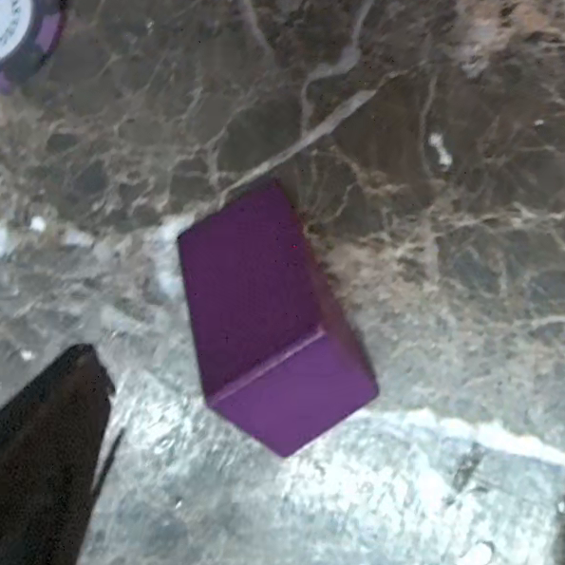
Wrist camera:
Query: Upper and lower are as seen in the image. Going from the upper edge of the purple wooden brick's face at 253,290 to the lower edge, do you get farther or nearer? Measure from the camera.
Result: nearer
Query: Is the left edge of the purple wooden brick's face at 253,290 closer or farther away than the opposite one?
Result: farther away
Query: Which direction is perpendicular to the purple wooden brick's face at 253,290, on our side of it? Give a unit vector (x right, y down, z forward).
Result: (-0.41, -0.43, -0.81)
